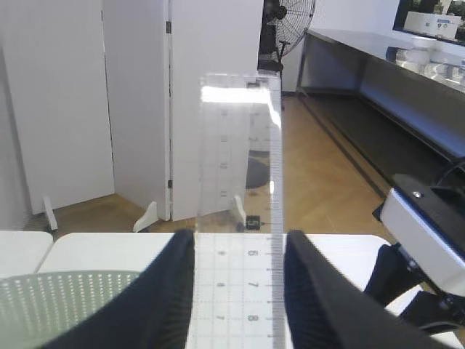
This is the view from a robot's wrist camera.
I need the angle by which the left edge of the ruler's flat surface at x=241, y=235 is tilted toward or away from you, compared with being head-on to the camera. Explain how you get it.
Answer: Normal (right, down, forward): (0.03, -0.25, -0.97)
Result: toward by 3 degrees
